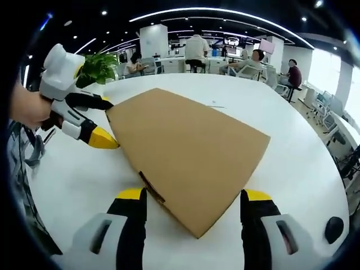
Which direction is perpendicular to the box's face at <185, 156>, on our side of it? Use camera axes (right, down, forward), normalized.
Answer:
[-0.06, -0.75, -0.66]
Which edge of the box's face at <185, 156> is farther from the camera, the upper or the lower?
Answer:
Upper.
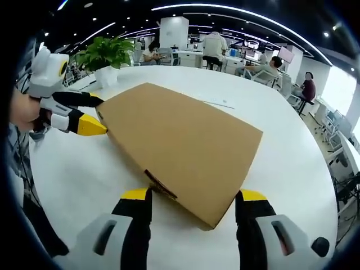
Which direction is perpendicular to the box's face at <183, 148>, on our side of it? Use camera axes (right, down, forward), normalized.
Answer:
[0.02, -0.70, -0.72]
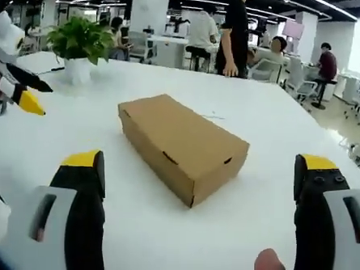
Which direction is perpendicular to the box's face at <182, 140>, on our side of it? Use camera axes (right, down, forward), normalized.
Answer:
[0.09, -0.81, -0.58]
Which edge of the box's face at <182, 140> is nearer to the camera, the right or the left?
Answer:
Left.
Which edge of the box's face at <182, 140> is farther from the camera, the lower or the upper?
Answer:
Upper.
